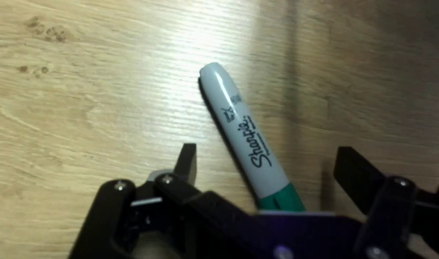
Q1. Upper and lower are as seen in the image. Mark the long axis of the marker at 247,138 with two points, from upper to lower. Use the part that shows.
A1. 208,64 and 288,218

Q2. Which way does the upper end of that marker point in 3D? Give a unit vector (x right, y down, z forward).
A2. (-0.45, -0.88, 0.12)

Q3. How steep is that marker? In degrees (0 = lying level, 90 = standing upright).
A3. 0°

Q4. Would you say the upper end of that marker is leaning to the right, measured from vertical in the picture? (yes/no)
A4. No

